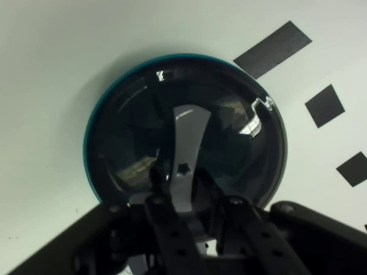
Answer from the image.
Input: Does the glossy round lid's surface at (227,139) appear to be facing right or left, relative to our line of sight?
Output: right
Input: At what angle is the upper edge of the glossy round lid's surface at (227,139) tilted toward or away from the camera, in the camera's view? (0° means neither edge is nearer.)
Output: toward by 15°
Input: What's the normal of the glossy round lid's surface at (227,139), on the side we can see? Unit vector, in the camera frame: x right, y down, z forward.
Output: (0.16, 0.23, -0.96)
